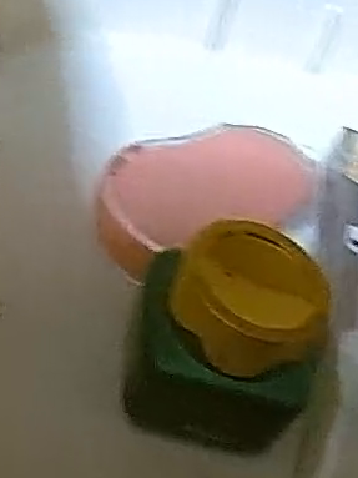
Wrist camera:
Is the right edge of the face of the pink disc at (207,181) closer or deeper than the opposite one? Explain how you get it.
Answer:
Normal (right, down, forward): (0.23, -0.65, -0.72)
Result: Deeper
